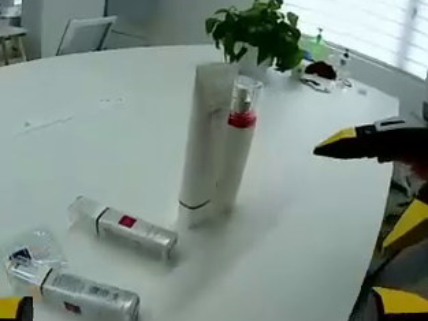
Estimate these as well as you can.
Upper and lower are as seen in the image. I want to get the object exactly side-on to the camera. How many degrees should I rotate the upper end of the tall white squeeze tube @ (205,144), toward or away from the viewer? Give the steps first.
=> Ends: upper (218,62); lower (191,226)
Axis, lower to upper (right, down, forward): [0.16, -0.87, -0.47]
Result: Turn it away from the viewer by 28 degrees.
